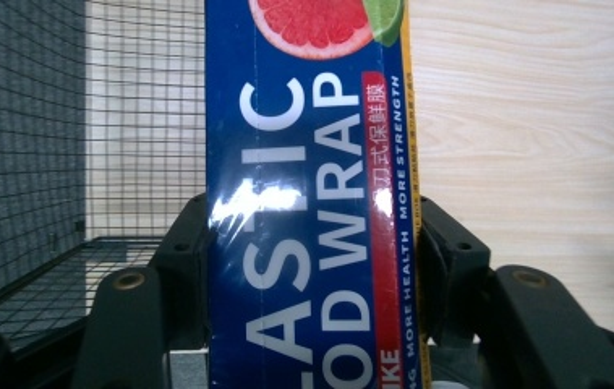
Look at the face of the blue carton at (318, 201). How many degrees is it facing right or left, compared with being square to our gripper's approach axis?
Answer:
4 degrees left
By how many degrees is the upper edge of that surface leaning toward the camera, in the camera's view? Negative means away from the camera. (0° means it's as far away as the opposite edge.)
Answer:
-2
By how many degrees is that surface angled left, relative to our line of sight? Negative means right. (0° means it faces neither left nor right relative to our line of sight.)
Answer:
-4
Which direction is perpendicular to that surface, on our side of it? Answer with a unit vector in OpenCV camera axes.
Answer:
x=0.03, y=-0.06, z=-1.00
